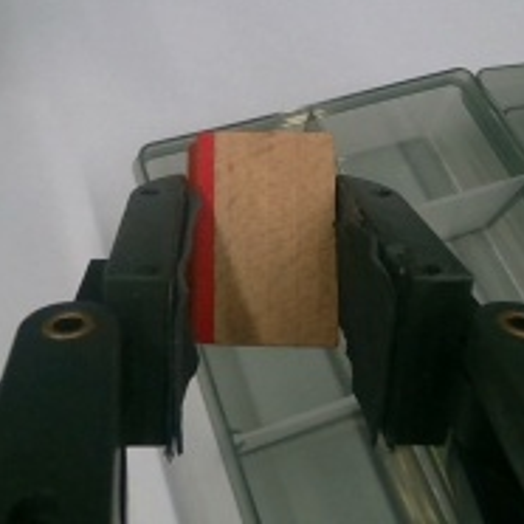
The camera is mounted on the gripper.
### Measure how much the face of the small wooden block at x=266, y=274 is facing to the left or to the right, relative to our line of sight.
right by 4 degrees

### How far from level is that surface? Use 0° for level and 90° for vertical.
38 degrees

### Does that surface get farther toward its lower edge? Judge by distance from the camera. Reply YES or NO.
YES

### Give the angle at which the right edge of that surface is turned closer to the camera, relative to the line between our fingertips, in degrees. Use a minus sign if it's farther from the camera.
2

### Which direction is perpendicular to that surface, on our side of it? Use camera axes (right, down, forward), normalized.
(0.07, 0.28, -0.96)

